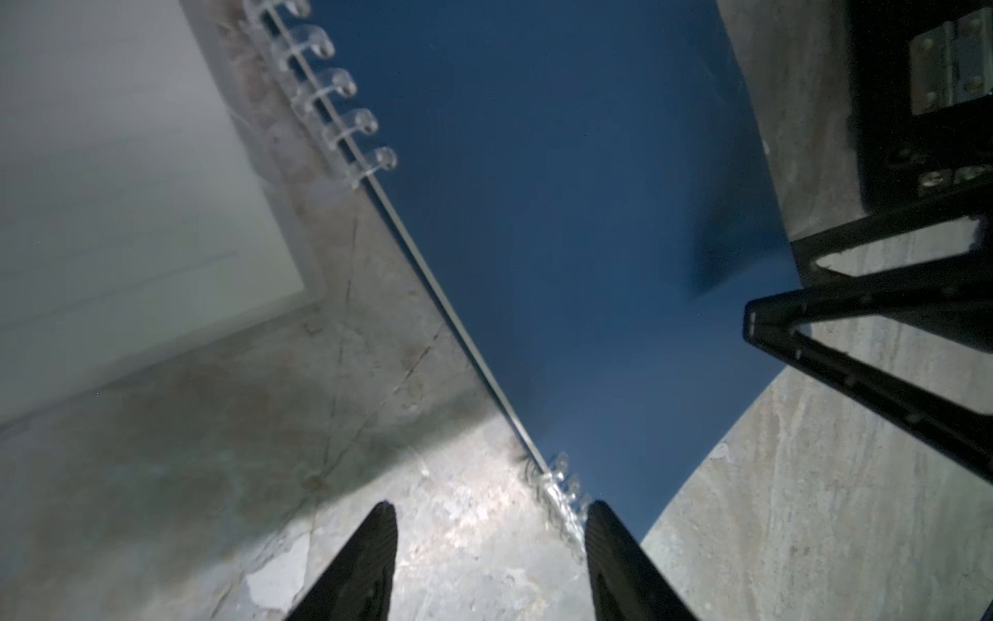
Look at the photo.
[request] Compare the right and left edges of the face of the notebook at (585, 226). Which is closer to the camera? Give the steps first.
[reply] Normal (right, down, forward): [0.37, 0.09, -0.93]
Result: left
